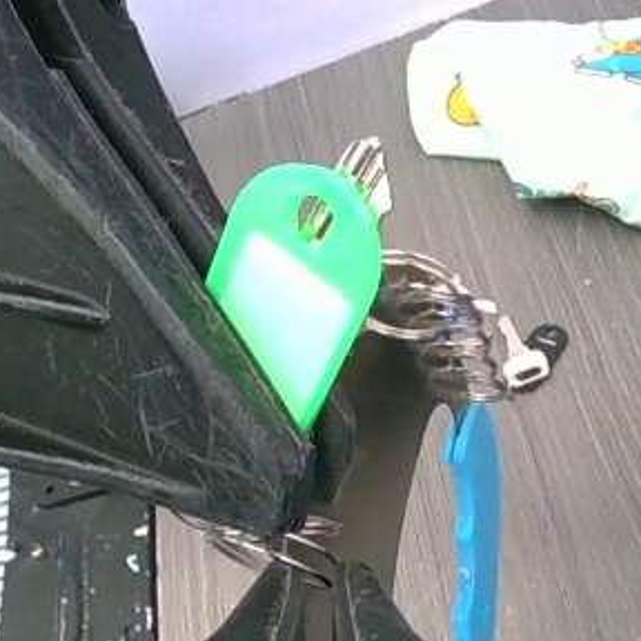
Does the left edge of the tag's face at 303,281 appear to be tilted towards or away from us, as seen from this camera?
away from us
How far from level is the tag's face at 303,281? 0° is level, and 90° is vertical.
46 deg
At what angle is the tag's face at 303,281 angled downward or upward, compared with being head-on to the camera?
8 deg downward
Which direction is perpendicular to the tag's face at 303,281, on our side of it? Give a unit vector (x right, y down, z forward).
x=-0.51, y=0.15, z=-0.85
